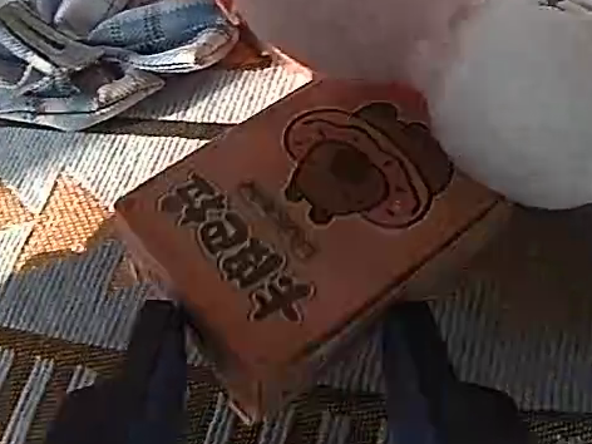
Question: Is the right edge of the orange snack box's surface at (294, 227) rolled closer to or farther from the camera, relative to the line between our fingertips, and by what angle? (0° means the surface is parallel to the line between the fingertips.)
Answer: 3 degrees closer to the camera

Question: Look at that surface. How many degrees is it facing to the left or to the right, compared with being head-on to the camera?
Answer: 2 degrees to the left

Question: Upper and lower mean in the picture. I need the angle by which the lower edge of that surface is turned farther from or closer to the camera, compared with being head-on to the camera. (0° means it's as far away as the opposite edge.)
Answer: 25 degrees closer to the camera

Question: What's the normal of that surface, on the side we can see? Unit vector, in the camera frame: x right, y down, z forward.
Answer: (-0.03, -0.43, -0.90)

